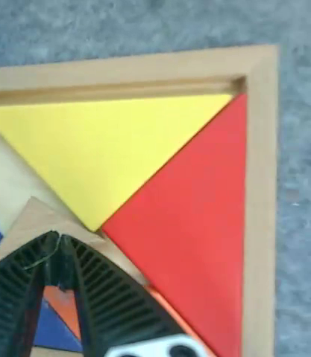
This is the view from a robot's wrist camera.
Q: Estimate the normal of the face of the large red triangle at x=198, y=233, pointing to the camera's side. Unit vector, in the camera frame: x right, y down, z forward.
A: [-0.01, 0.00, -1.00]
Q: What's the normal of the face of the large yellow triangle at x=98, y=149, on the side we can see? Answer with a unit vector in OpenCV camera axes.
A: [-0.03, -0.02, -1.00]
